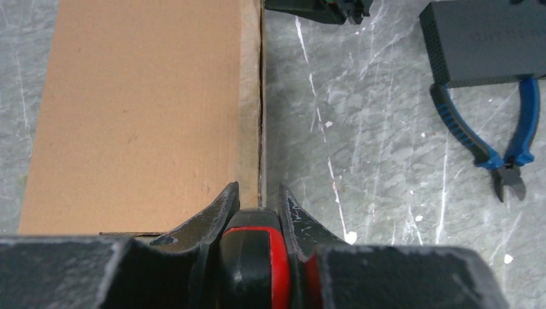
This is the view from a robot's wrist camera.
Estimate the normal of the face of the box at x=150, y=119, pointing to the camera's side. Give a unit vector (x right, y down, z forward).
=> (0.06, -0.20, -0.98)
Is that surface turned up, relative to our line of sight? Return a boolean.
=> true
